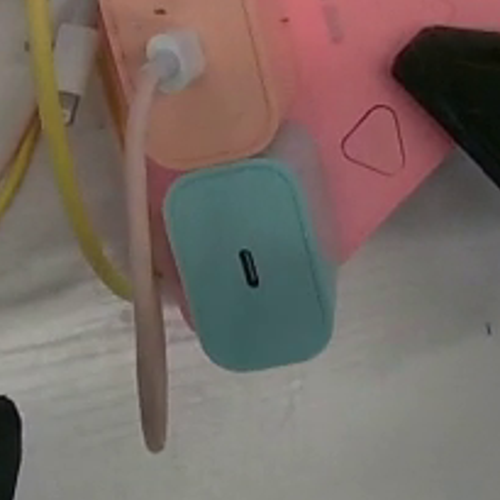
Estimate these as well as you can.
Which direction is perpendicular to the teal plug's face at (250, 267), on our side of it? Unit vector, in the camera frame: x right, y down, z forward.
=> x=-0.07, y=0.36, z=-0.93
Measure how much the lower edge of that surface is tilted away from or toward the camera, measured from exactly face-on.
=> 22 degrees away from the camera
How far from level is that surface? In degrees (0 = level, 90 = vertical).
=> 29 degrees
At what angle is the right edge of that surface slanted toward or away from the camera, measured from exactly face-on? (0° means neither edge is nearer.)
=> 5 degrees toward the camera
